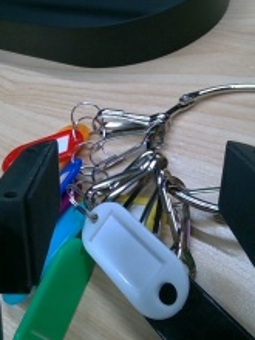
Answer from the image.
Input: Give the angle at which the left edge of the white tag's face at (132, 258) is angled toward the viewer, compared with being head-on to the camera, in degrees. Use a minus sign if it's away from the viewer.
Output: -22
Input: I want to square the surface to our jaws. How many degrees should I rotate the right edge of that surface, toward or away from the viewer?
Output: turn it 25 deg away from the viewer
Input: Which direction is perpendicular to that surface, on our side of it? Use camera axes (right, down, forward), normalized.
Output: (-0.38, -0.42, -0.83)
